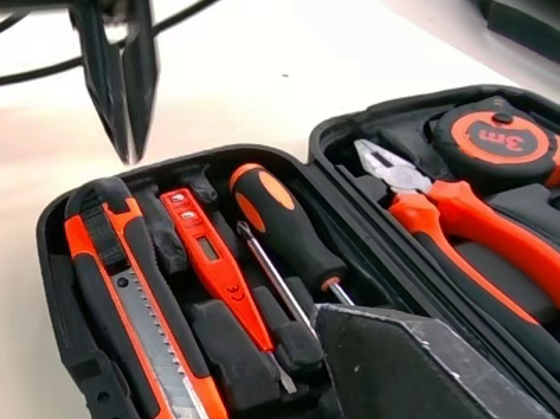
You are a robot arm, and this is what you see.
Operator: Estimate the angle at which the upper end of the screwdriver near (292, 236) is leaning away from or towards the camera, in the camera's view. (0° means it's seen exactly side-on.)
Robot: 32° away
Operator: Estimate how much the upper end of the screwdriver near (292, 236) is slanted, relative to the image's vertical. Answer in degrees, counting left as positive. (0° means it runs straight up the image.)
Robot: 39
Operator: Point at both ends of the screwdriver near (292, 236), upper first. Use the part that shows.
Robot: (237, 168) and (349, 306)
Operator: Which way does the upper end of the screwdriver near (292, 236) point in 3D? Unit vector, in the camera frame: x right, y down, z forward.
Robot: x=-0.52, y=-0.65, z=0.55
